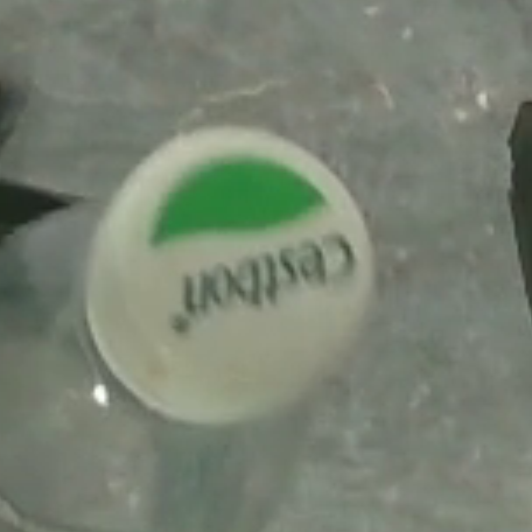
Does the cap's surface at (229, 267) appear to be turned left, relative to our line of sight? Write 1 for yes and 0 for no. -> 0
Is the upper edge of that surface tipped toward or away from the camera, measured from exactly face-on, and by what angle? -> away by 12°
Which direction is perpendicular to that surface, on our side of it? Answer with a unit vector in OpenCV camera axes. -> (0.22, -0.20, -0.95)
